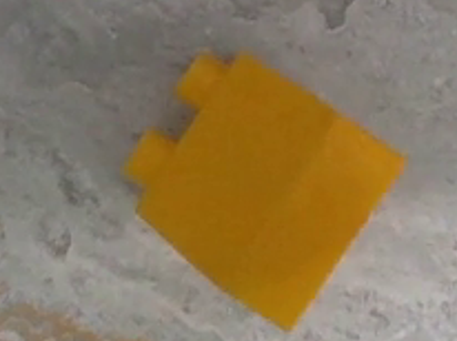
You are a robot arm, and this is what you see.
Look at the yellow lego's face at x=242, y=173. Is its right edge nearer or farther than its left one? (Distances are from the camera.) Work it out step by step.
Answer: Normal (right, down, forward): (-0.55, -0.24, -0.80)
Result: nearer
